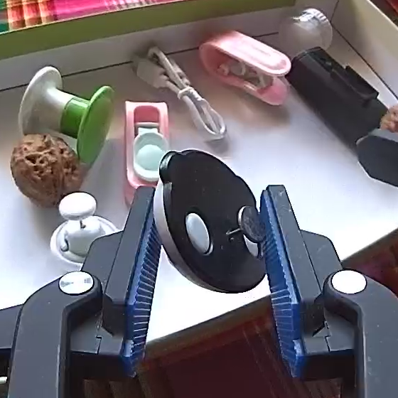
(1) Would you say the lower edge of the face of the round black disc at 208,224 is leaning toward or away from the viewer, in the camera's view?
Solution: Toward.
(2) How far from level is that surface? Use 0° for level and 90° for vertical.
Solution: 38°.
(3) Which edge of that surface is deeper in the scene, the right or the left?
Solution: Right.
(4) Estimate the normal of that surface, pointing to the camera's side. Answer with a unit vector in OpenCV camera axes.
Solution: (0.69, -0.21, -0.69)
